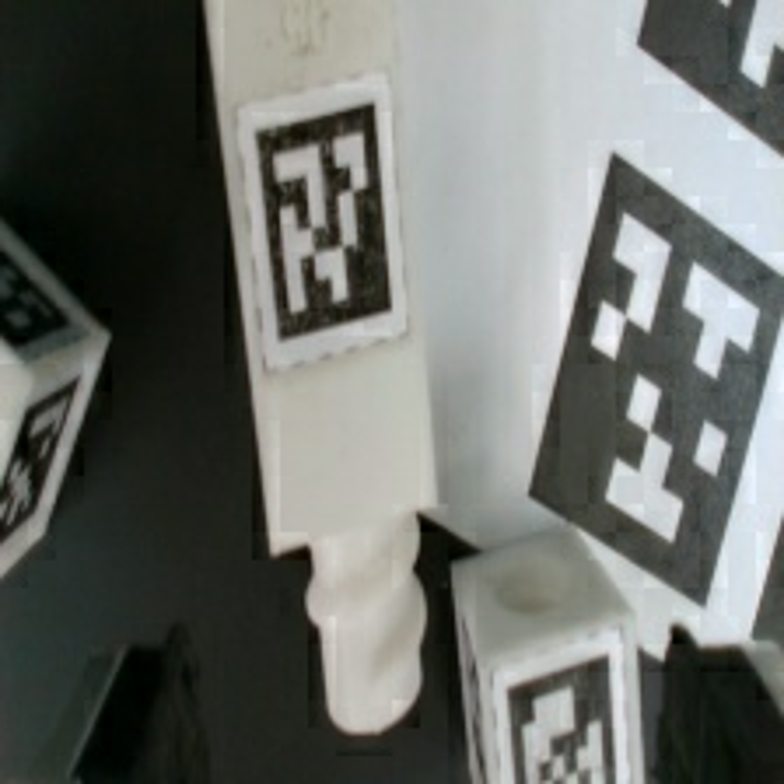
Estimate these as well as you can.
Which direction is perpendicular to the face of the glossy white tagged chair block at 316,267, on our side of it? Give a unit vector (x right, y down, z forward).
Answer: x=0.06, y=0.19, z=-0.98
